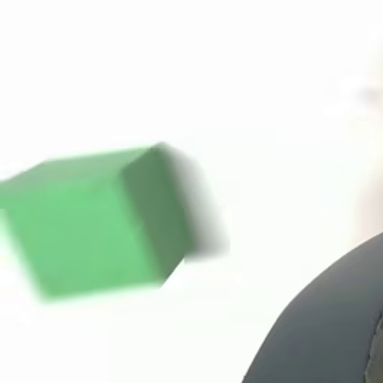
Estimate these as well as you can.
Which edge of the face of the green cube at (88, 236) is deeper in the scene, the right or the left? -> The left edge.
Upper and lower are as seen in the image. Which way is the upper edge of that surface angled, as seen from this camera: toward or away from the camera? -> Toward the camera.
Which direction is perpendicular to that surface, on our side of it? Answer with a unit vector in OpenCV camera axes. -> [-0.28, 0.30, -0.91]
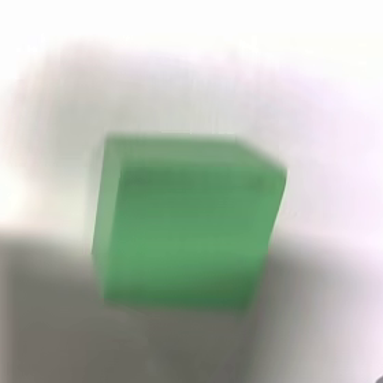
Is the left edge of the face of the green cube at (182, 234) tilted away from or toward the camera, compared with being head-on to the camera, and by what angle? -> 12° toward the camera.
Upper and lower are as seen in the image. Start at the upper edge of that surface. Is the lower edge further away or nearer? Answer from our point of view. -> Further away.
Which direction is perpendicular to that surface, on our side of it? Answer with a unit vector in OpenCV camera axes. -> [0.22, 0.25, -0.94]
